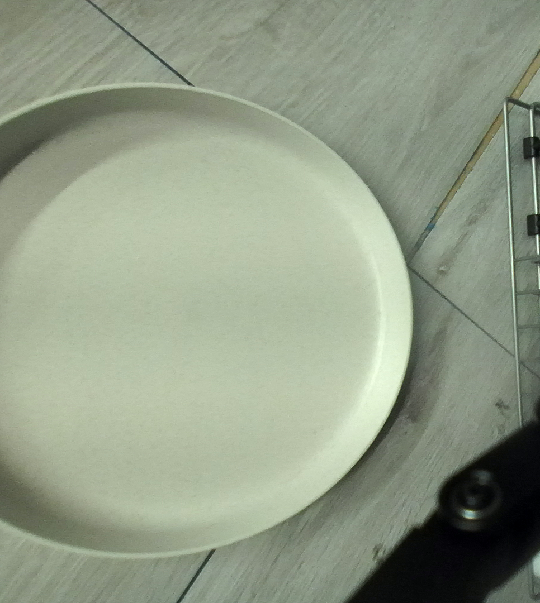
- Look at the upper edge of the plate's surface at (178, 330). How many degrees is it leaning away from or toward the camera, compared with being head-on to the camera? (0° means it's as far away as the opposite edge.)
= away from the camera by 2 degrees
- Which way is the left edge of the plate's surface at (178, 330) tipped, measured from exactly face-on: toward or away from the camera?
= toward the camera
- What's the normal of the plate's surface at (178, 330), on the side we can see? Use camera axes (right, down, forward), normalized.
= (0.27, -0.08, -0.96)
